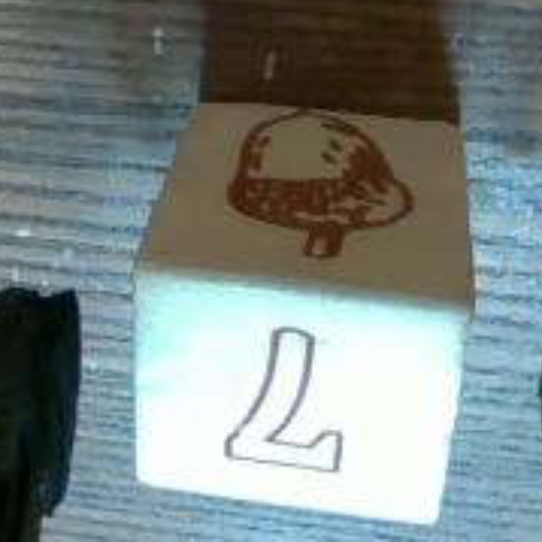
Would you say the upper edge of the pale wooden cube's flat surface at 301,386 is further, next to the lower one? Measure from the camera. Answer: Nope
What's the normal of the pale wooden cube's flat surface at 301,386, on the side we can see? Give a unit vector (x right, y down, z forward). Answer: (-0.13, 0.55, -0.82)
